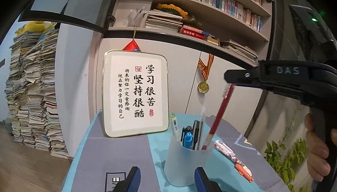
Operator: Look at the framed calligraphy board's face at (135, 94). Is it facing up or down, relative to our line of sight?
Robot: up
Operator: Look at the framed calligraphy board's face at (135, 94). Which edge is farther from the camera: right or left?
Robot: right
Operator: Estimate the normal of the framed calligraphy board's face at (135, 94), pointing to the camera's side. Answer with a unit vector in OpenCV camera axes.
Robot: x=0.51, y=-0.12, z=-0.85
